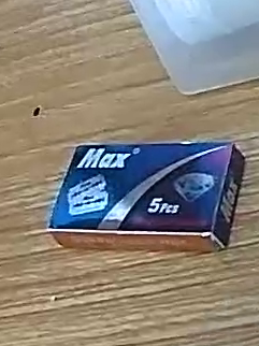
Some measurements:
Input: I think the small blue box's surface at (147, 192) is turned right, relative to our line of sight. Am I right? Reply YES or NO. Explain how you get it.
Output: Normal (right, down, forward): (-0.39, -0.59, -0.70)
Result: NO
